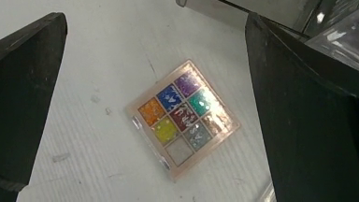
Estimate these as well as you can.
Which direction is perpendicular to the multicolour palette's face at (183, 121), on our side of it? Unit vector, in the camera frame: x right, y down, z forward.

x=0.06, y=-0.07, z=-1.00

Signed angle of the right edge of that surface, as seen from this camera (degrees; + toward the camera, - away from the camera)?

-4

